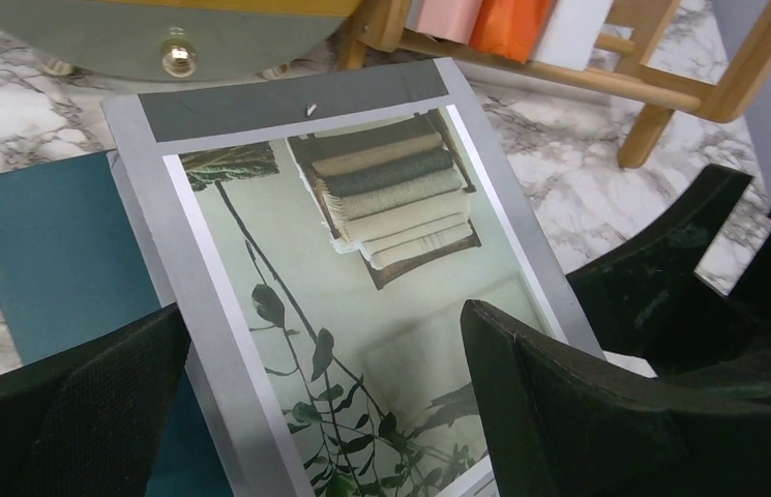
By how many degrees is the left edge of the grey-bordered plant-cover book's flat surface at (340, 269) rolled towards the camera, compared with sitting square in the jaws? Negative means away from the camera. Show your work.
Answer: Normal (right, down, forward): [0.48, -0.29, -0.83]
Line between the fingertips: [1.00, 0.00, 0.10]
Result: 23
